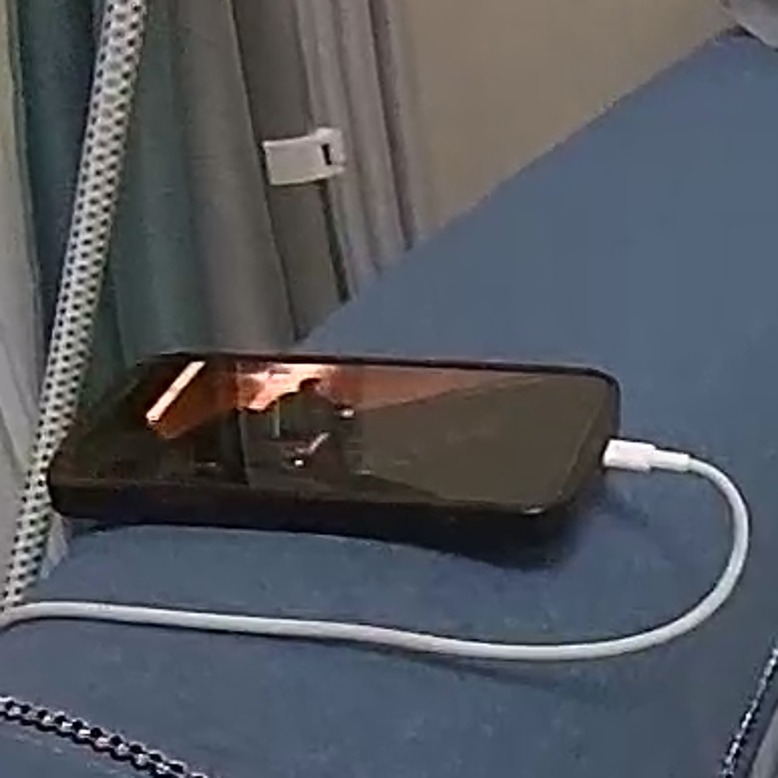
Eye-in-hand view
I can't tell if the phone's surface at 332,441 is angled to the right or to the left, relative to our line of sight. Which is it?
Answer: To the left.
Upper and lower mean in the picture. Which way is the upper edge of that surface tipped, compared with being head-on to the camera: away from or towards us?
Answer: Away from us.
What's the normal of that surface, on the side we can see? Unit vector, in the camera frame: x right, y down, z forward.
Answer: (-0.12, -0.87, -0.48)
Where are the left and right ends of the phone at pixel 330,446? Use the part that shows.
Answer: 50,438 and 614,460
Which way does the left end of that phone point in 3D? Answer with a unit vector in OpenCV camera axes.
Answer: (-0.94, -0.05, 0.32)
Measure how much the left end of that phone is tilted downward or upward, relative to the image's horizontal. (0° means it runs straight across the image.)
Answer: 2 degrees upward.
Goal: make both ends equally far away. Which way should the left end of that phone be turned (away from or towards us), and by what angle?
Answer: Turn it 22 degrees towards us.
